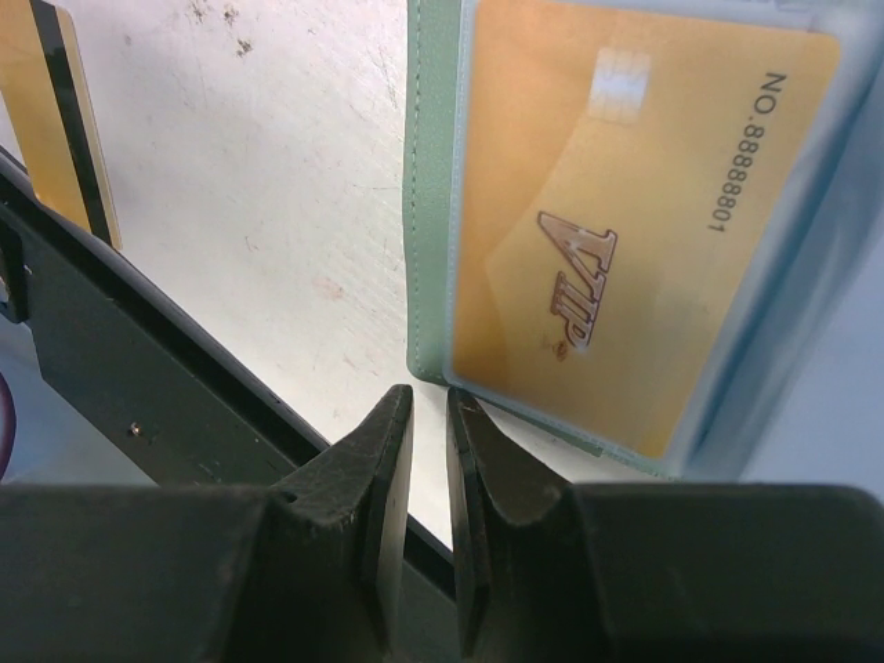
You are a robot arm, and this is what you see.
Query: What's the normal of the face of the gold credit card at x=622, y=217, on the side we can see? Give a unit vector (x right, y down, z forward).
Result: (-0.49, 0.51, -0.71)
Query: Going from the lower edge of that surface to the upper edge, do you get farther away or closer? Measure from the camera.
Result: closer
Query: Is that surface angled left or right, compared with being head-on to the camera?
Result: left
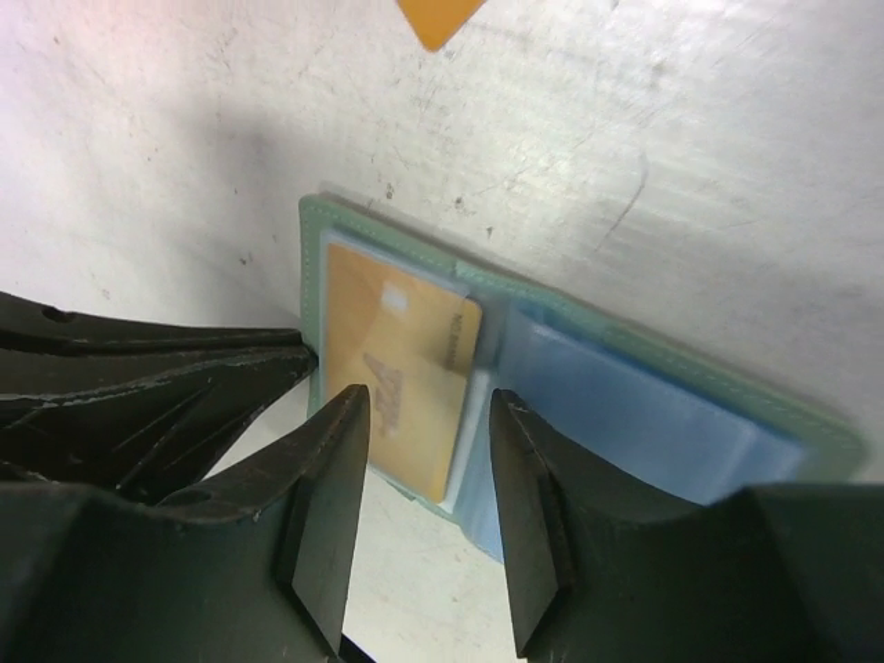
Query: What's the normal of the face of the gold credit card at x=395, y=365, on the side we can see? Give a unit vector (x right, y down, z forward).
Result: (-0.54, 0.41, -0.74)
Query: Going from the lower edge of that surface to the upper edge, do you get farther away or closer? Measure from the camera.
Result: closer
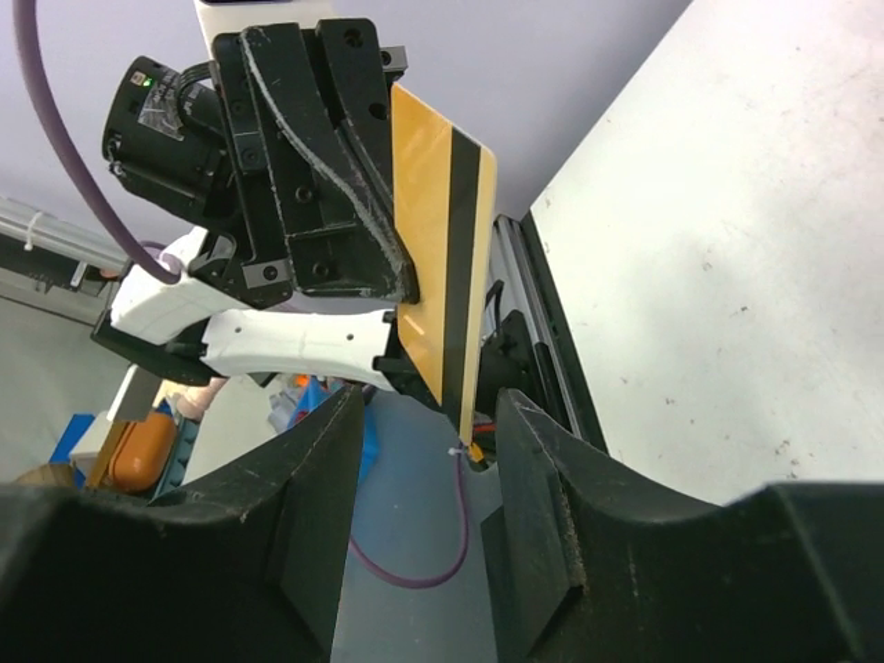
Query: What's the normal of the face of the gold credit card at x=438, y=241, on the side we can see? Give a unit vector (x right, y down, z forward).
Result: (-0.86, 0.29, -0.41)
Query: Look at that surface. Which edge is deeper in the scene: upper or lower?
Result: the lower edge
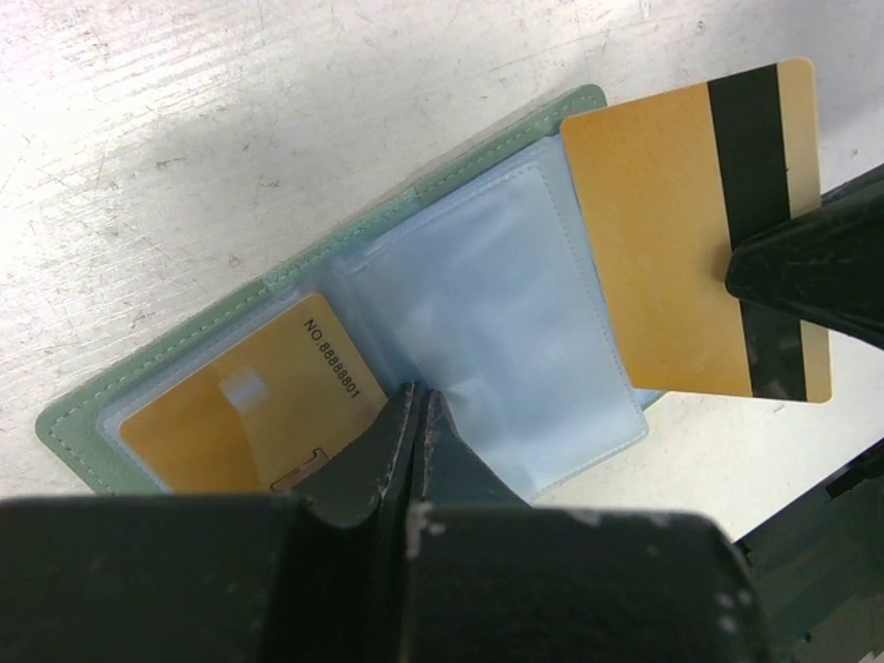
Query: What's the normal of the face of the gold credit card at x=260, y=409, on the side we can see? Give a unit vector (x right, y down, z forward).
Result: (0.36, 0.18, -0.92)
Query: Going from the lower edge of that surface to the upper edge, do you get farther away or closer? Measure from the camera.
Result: closer
